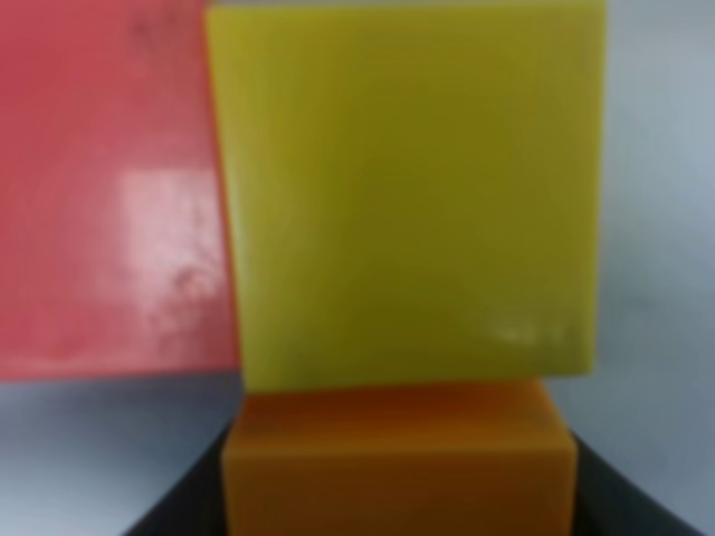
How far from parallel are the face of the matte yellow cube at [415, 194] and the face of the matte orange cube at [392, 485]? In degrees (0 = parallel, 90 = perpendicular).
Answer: 3°.
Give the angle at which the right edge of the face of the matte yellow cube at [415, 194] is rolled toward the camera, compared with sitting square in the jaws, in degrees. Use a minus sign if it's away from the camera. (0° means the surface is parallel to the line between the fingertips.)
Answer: 1
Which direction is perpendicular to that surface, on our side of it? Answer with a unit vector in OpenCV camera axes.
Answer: [0.00, 0.20, -0.98]
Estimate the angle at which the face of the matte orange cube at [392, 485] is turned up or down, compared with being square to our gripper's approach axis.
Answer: 7° up.
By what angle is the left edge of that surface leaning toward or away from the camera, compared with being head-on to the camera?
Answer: 4° toward.
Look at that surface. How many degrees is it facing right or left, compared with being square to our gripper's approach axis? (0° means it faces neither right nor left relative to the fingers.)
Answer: 0°.
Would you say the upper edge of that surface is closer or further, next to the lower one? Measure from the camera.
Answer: Closer.
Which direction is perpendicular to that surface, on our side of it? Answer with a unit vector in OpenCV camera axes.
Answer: [0.01, 0.26, -0.97]
